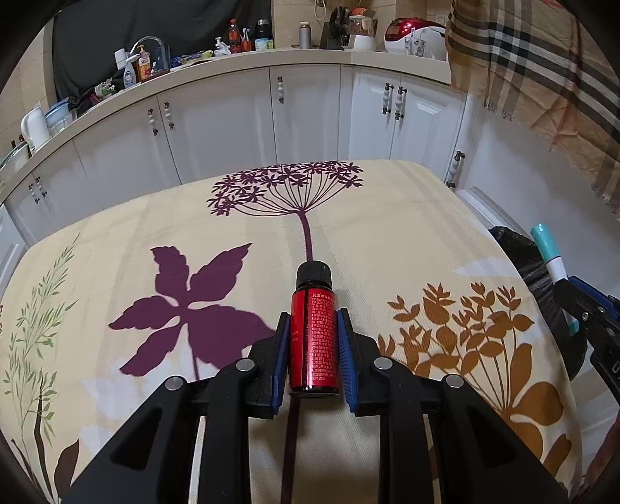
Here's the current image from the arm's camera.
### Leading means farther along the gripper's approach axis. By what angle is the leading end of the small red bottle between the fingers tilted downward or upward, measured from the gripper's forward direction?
up by 33°

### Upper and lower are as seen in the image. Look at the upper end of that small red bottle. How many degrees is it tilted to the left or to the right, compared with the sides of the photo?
0°

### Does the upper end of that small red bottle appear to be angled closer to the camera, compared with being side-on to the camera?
no

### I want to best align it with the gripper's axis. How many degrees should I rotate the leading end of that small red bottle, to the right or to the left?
turn it left by 1°

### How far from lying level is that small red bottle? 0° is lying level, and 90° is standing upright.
1°

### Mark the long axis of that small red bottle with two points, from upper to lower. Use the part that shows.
(314, 260) and (313, 397)

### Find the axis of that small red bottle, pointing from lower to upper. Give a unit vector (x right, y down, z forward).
(0.02, -0.72, 0.69)

